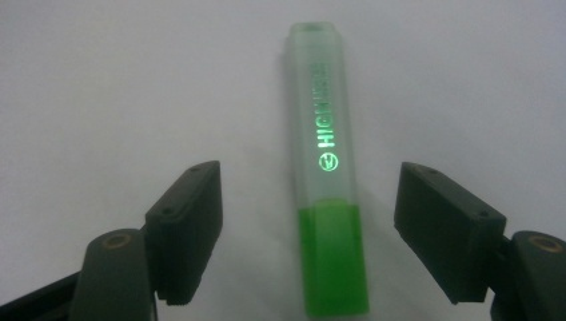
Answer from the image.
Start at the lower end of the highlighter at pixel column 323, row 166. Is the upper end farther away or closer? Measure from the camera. farther away
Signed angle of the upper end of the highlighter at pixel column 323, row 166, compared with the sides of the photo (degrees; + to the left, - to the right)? 5
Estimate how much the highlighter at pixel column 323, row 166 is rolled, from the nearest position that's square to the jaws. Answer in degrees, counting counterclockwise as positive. 4
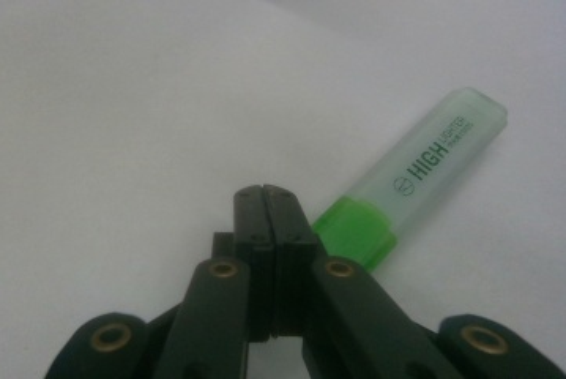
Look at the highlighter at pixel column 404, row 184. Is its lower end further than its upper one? no
